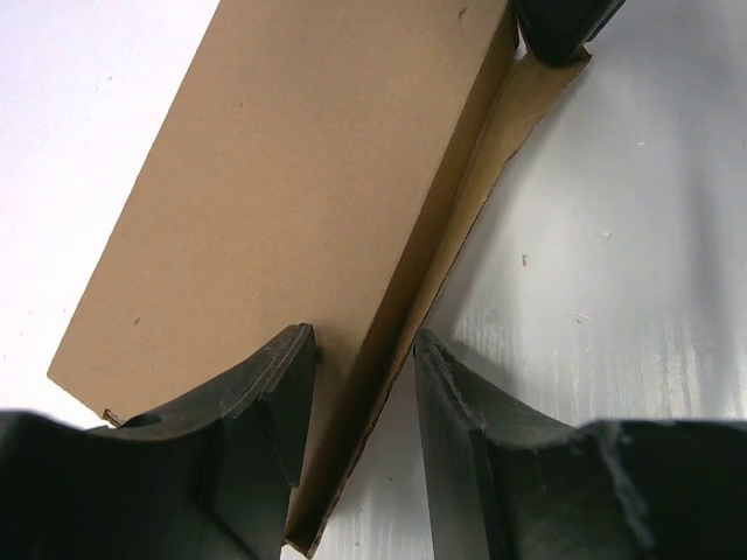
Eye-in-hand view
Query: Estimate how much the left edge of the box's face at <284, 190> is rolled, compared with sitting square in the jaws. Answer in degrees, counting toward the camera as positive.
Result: -18
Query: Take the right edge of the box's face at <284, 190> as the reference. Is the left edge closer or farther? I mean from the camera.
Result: Farther
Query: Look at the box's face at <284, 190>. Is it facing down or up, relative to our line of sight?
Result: Up
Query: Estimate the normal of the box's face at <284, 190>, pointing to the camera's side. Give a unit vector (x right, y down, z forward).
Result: (-0.33, -0.18, -0.93)
